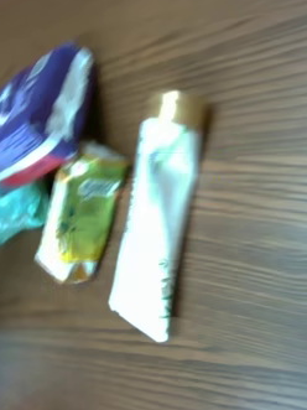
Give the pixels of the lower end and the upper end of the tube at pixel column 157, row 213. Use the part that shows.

column 137, row 338 and column 176, row 90

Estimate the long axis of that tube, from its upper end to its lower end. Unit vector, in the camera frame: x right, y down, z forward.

(-0.15, 0.98, 0.14)

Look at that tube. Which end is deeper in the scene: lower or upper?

the lower end

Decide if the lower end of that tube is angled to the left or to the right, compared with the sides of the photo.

to the left

